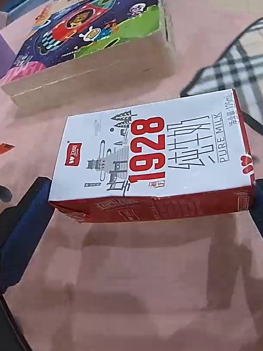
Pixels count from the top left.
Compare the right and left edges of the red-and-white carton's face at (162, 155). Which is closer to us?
The right edge
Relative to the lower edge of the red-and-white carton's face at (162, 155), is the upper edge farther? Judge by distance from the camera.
Yes
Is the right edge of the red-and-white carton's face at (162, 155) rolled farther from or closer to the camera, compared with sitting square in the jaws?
Closer to the camera
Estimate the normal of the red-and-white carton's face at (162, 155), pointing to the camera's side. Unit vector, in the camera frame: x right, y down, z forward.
x=-0.34, y=-0.40, z=-0.85
